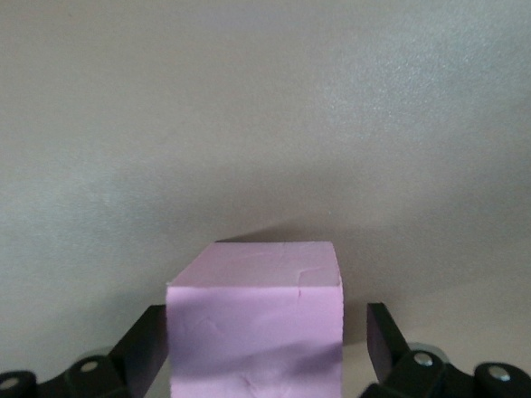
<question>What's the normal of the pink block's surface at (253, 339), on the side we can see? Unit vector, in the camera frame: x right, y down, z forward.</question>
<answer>x=-0.07, y=0.13, z=-0.99</answer>
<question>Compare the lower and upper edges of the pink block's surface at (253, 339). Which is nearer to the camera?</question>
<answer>Upper</answer>
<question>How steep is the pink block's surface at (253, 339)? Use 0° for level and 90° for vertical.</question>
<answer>2 deg</answer>
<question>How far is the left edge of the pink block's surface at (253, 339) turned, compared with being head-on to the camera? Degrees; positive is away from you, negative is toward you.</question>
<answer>6</answer>
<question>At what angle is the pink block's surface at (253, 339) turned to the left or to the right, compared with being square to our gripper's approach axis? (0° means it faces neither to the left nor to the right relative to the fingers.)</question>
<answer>0 deg</answer>
